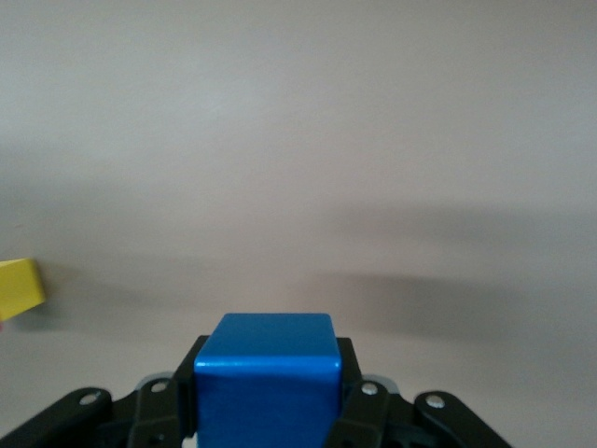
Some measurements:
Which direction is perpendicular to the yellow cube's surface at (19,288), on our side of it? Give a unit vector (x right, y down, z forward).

x=0.98, y=-0.11, z=-0.16

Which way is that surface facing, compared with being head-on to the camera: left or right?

Right.

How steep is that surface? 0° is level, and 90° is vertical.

90°.

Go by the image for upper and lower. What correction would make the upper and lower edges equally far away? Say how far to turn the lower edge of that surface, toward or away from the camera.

Turn it 3° away from the camera.

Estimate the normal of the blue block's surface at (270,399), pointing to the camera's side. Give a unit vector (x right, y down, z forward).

x=0.00, y=0.09, z=-1.00

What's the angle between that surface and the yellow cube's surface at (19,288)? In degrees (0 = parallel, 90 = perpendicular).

82°.

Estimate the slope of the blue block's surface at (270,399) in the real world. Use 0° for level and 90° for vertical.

10°.

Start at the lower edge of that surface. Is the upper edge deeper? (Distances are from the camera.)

No.

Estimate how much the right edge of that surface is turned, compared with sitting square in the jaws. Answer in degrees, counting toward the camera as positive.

0

